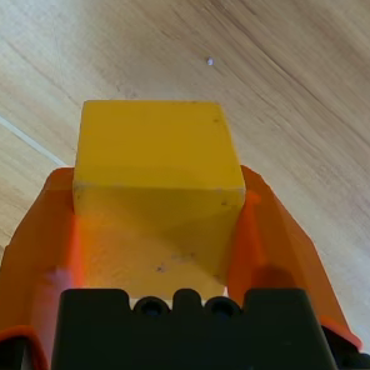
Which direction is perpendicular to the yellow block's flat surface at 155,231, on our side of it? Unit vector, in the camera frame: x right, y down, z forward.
[0.06, 0.65, -0.76]
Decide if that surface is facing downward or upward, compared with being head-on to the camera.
Down.
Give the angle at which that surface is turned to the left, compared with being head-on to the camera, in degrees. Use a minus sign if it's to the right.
-1
